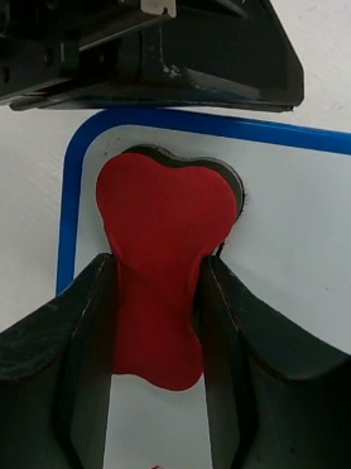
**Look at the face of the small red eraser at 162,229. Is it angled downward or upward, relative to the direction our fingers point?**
Up.

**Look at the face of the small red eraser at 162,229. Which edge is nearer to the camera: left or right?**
Right.

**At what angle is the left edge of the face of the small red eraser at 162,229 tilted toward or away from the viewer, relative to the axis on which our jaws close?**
Away by 11°.

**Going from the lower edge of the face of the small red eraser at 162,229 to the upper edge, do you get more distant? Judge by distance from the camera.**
No.

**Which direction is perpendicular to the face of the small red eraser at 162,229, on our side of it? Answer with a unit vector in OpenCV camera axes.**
x=-0.16, y=0.27, z=-0.95

